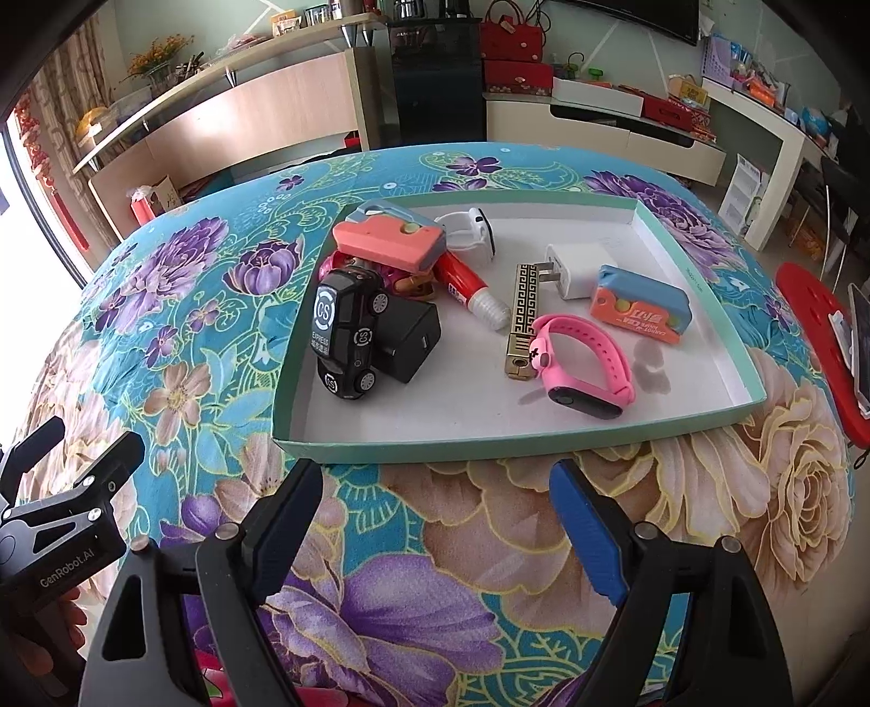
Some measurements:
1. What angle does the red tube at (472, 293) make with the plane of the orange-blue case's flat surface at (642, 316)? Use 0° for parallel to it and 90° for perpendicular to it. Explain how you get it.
Ends: upper (438, 259); lower (506, 328)
Axis, lower to upper (right, down, forward): x=-0.62, y=-0.72, z=0.30
Other normal: x=-0.37, y=0.72, z=-0.59
Result: 28 degrees
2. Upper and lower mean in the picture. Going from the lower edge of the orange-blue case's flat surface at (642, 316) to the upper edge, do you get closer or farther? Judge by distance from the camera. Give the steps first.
Normal (right, down, forward): x=-0.37, y=0.72, z=-0.59
Result: closer
